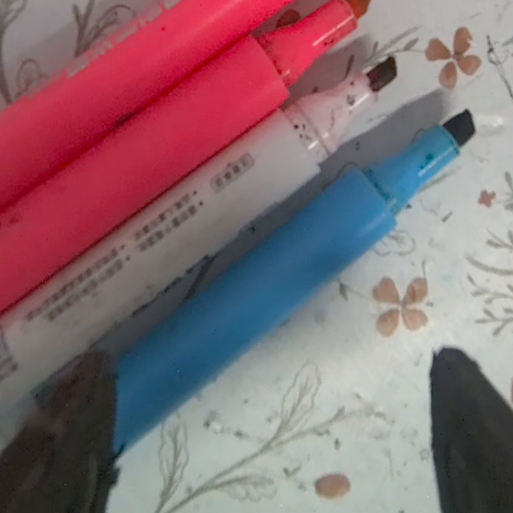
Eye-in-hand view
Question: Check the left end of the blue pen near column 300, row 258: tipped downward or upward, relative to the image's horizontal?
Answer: Downward.

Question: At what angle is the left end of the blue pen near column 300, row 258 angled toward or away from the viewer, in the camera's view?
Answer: Away from the viewer by 6 deg.

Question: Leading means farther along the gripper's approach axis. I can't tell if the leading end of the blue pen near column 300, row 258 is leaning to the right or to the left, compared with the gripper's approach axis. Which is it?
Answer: To the right.

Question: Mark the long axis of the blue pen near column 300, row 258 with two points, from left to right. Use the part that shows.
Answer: column 100, row 420 and column 473, row 117

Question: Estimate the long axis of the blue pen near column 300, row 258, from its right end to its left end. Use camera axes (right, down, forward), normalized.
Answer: x=-0.81, y=0.58, z=0.14

